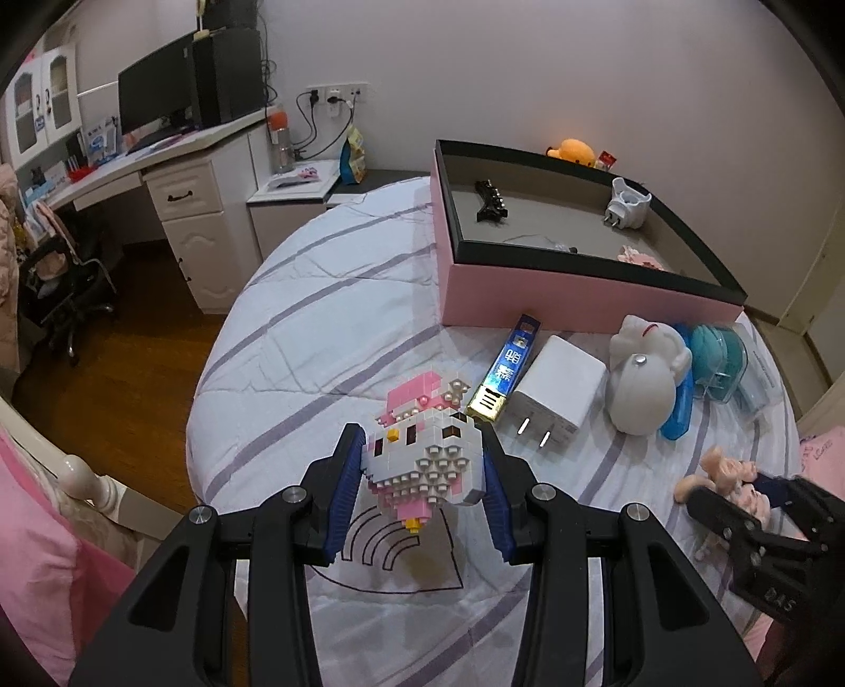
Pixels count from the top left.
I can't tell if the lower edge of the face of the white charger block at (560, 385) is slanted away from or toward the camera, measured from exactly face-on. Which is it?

toward

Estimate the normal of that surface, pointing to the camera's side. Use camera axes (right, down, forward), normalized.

(0.04, -0.66, -0.75)

